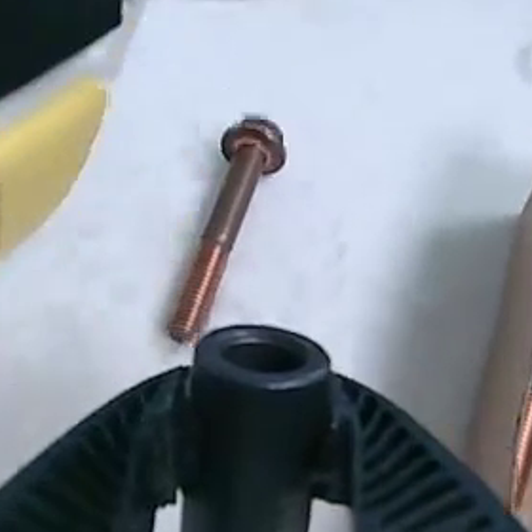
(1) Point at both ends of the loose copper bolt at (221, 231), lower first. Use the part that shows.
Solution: (178, 343) and (264, 119)
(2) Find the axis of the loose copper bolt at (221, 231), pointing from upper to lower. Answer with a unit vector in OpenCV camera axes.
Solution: [-0.25, 0.75, -0.61]
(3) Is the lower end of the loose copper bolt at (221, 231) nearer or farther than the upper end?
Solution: Nearer.
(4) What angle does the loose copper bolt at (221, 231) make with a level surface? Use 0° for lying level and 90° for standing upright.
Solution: 2°.
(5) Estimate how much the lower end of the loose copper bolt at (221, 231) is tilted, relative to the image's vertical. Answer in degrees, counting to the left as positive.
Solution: 21
